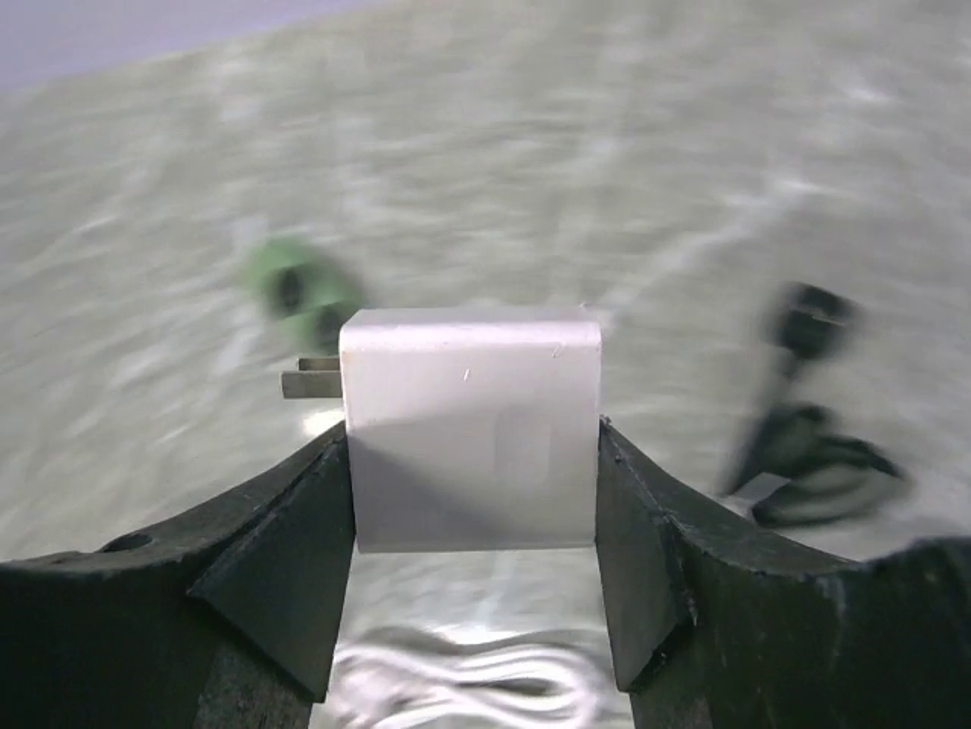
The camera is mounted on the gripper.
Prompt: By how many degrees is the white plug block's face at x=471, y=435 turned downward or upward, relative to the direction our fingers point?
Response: Upward by 35 degrees.

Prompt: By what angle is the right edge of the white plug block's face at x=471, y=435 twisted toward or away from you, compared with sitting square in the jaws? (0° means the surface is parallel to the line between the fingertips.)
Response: 0 degrees.

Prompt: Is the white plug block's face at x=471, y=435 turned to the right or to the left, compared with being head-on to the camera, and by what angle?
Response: To the left by 3 degrees.

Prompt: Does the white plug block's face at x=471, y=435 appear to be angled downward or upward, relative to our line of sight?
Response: Downward.

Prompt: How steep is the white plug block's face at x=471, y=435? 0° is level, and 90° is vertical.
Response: 29 degrees.

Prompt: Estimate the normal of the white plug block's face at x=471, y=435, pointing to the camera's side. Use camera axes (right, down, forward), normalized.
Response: x=-0.02, y=0.26, z=-0.97

